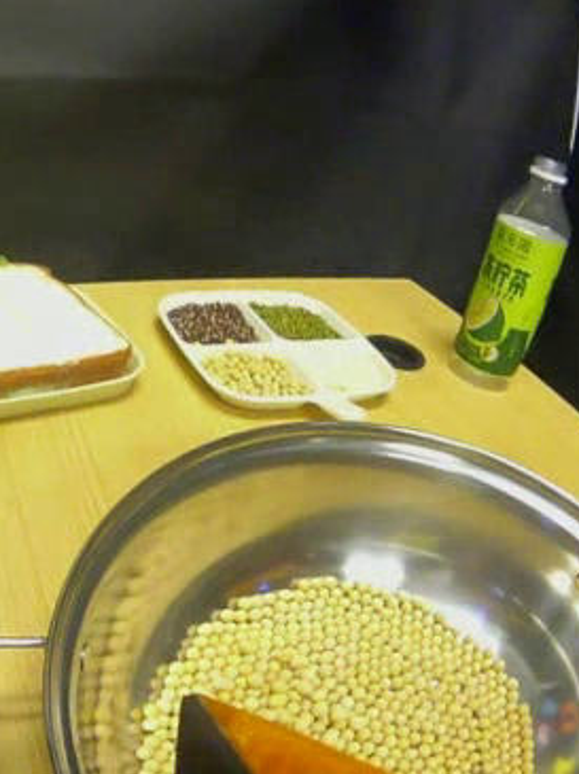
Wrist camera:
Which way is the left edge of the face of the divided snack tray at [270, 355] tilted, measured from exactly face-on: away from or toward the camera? toward the camera
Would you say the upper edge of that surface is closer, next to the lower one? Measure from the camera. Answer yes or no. no
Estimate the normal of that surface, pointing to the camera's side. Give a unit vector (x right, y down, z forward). x=0.21, y=-0.82, z=-0.54
